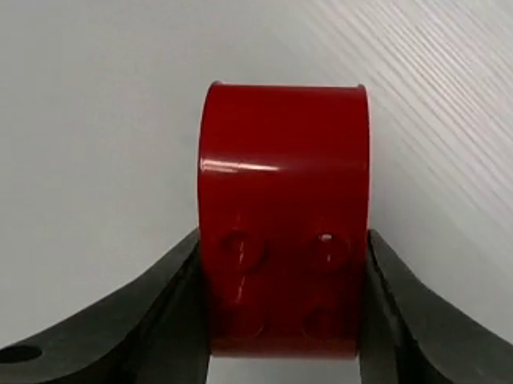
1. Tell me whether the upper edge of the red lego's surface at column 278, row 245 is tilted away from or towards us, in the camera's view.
towards us
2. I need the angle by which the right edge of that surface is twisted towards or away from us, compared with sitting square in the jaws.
away from us by 3 degrees
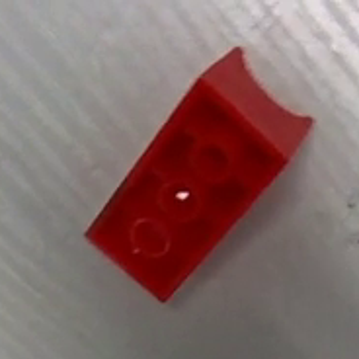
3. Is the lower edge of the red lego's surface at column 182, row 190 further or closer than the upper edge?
further
